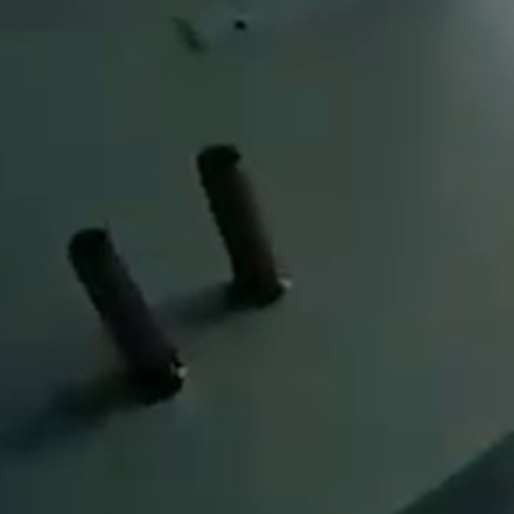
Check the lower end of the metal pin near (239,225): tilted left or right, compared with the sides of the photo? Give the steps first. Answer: Ends: lower (267,304); upper (217,146)
Result: Right.
